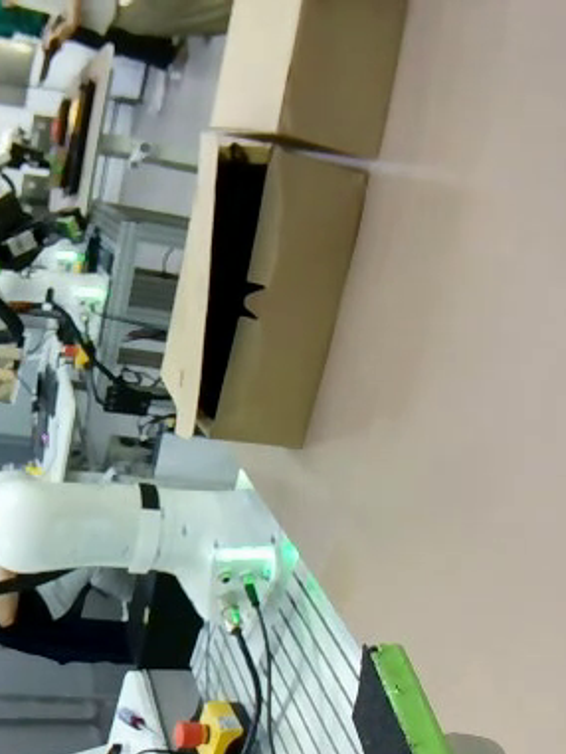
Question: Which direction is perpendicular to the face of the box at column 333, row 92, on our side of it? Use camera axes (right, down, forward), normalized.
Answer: (0.33, 0.31, -0.89)

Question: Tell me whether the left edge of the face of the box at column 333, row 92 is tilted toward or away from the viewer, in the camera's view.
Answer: Toward the viewer.

